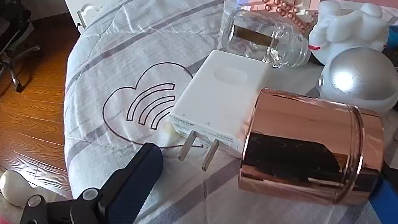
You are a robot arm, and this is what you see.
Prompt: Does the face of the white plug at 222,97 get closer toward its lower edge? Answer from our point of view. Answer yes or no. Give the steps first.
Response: Normal (right, down, forward): [-0.16, -0.55, -0.82]
Result: yes

